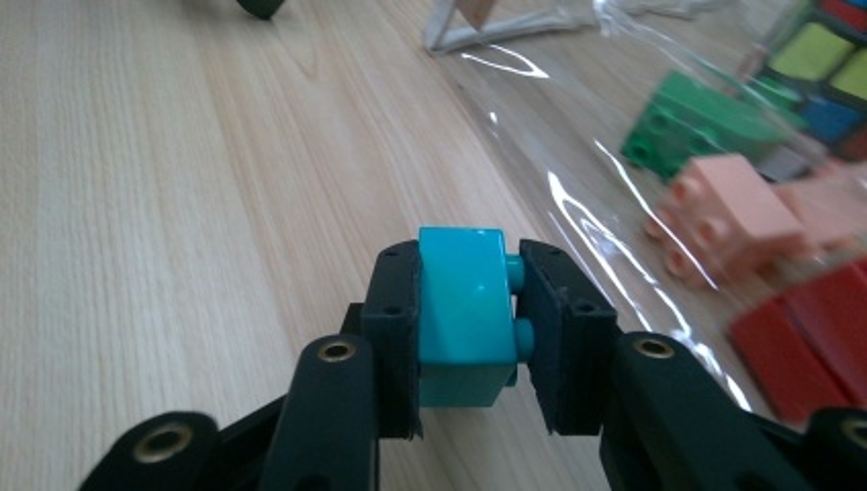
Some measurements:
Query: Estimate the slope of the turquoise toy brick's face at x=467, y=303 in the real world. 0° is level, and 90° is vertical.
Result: 7 deg
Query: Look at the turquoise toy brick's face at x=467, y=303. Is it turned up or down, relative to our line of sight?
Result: up
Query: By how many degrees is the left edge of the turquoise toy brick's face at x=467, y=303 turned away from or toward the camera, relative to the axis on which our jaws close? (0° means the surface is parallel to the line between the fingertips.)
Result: 1 deg toward the camera
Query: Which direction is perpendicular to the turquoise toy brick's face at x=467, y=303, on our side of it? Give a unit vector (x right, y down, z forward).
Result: x=0.02, y=-0.64, z=-0.77
